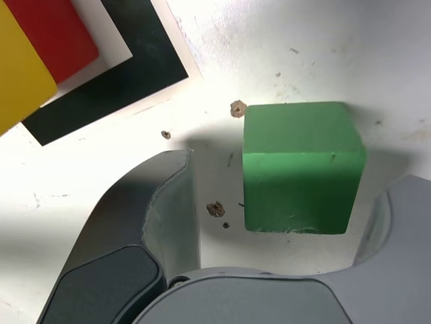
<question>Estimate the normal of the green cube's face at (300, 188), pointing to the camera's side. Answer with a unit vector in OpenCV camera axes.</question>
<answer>[-0.12, 0.53, -0.84]</answer>
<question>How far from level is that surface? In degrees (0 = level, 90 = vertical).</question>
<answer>3 deg</answer>
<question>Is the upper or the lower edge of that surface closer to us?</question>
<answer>the upper edge</answer>
